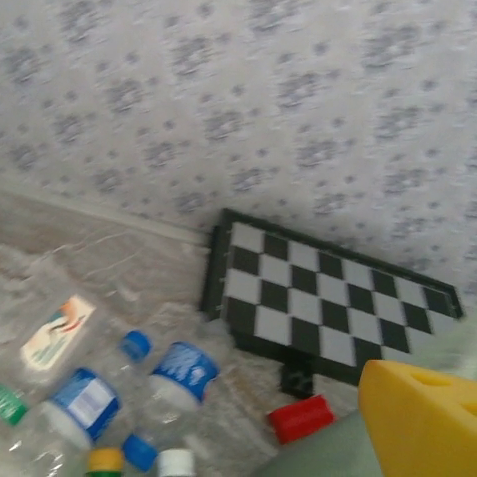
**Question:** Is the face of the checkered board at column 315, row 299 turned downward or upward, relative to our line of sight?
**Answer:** Upward.

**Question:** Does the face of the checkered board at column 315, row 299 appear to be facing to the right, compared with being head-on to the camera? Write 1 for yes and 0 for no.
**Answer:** 1

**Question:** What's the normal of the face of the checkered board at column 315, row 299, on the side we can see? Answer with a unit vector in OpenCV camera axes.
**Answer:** x=0.38, y=-0.60, z=-0.70

